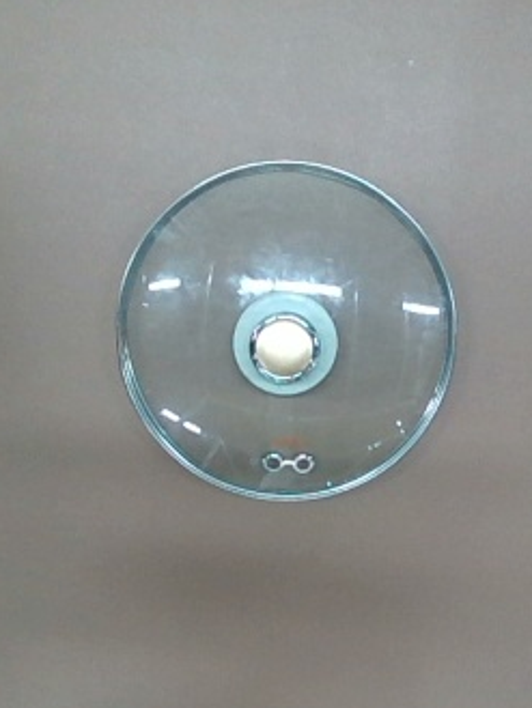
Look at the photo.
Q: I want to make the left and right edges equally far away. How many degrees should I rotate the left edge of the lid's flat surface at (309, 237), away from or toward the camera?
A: 0 degrees
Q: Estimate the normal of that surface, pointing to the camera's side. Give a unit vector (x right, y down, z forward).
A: (-0.04, 0.11, -0.99)
